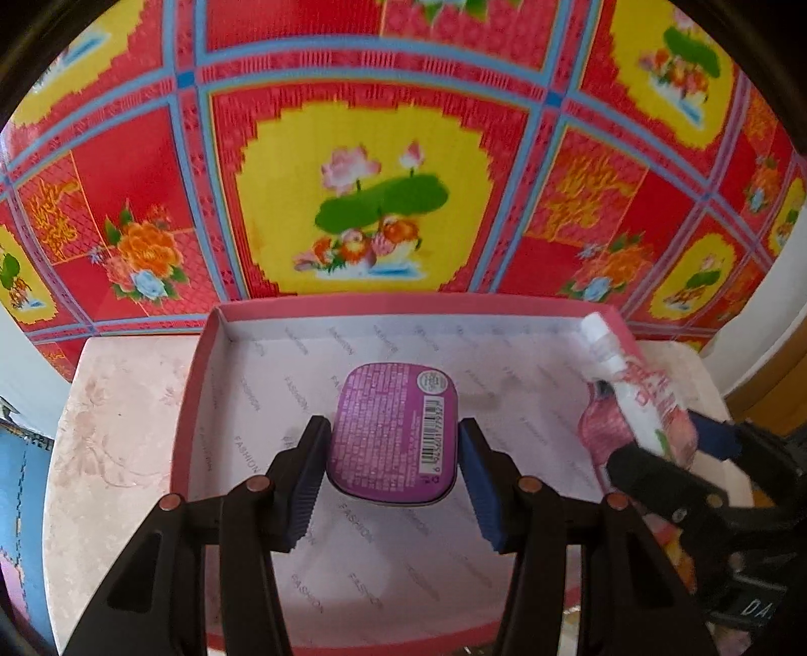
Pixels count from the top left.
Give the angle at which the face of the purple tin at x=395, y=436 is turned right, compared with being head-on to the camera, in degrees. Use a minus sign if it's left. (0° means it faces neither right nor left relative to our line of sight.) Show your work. Normal (right, down, forward): [0.03, -0.64, -0.77]
Result: 1
